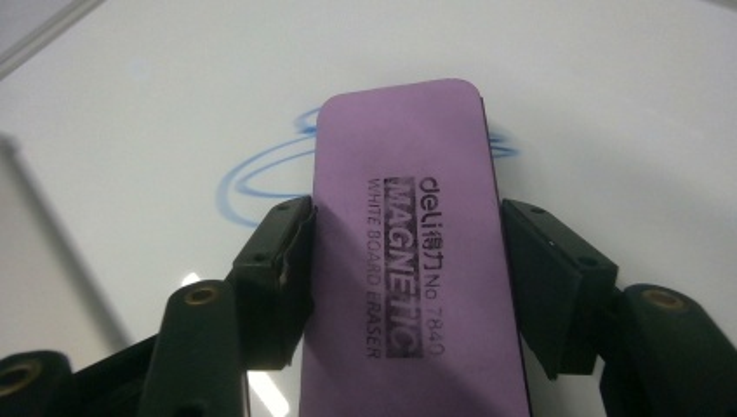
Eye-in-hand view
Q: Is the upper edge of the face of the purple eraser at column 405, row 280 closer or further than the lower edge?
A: further
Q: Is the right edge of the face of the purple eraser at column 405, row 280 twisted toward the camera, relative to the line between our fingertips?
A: yes
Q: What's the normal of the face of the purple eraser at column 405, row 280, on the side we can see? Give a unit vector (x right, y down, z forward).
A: [-0.15, -0.36, -0.92]
